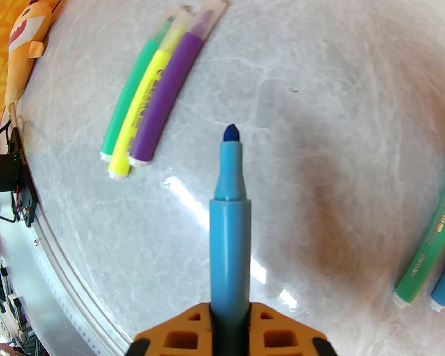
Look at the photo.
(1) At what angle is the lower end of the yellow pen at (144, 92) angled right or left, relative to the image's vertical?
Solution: 25 degrees left
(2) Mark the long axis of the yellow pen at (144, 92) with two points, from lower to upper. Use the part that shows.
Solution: (112, 178) and (188, 13)
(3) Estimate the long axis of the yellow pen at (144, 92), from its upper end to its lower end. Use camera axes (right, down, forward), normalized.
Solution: x=-0.41, y=0.90, z=0.15
